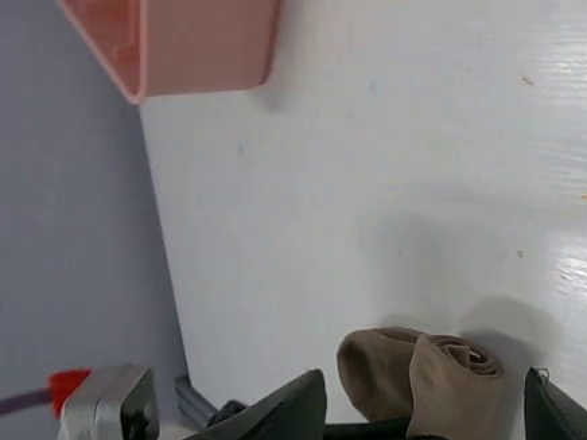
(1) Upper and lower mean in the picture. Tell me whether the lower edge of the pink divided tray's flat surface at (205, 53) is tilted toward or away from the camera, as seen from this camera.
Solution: away
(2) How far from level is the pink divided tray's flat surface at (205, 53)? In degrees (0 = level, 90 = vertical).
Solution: 83°
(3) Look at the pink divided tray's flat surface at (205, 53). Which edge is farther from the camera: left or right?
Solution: right
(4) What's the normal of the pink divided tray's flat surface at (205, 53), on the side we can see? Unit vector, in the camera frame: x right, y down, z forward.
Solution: x=0.57, y=0.61, z=-0.54
